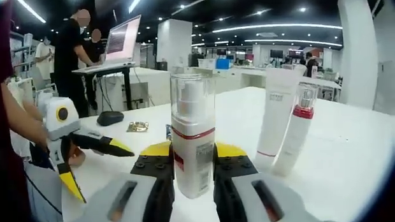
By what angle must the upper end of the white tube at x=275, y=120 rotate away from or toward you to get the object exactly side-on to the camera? Turn it 21 deg away from me
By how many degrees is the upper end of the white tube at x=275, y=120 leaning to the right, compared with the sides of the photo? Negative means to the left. 14
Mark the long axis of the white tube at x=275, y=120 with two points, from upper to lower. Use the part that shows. x=283, y=69 and x=258, y=170
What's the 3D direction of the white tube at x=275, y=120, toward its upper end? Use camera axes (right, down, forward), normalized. [0.08, -0.94, -0.33]
